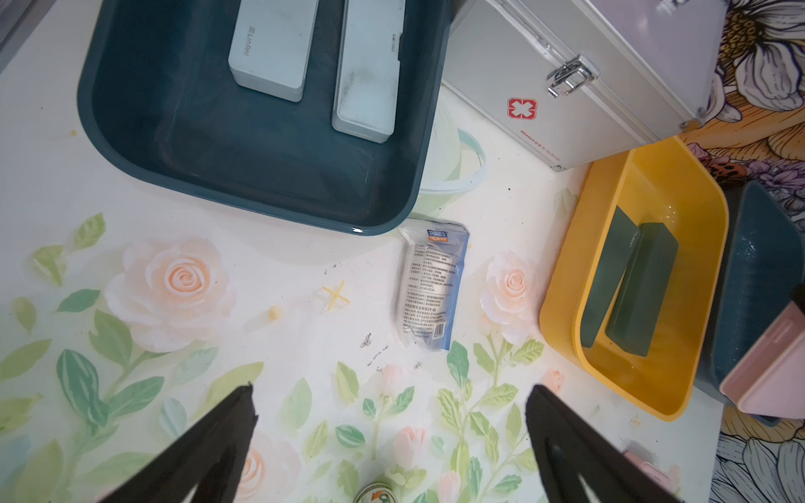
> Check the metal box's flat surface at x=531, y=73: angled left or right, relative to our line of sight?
left
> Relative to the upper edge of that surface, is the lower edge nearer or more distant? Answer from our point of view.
more distant
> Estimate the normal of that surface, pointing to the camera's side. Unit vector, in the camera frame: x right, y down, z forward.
(-0.38, 0.91, -0.19)
